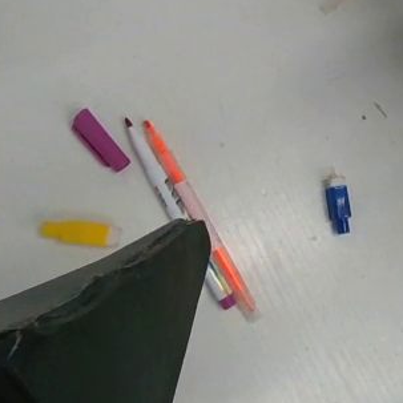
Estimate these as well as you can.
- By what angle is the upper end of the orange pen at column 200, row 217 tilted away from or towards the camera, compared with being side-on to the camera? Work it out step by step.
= Ends: upper column 146, row 121; lower column 254, row 311
Axis, lower to upper (right, down, forward): (-0.48, -0.87, 0.06)
Result: away by 2 degrees
